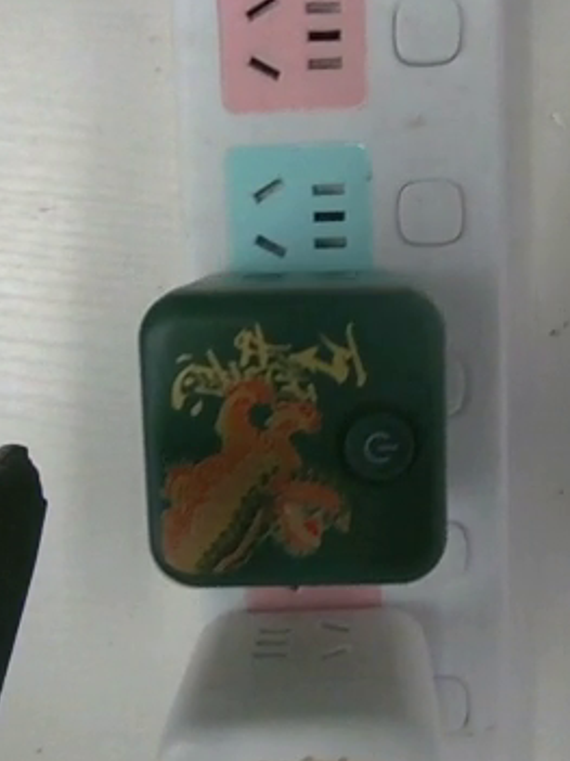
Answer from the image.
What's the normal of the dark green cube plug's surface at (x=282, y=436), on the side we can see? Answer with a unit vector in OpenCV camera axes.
(-0.05, 0.14, -0.99)
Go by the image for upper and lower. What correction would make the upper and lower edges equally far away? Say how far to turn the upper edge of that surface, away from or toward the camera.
Turn it 11 degrees away from the camera.
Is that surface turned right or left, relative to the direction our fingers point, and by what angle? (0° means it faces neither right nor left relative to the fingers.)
1 degree left.
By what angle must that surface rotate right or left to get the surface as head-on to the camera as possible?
Turn it 3 degrees right.
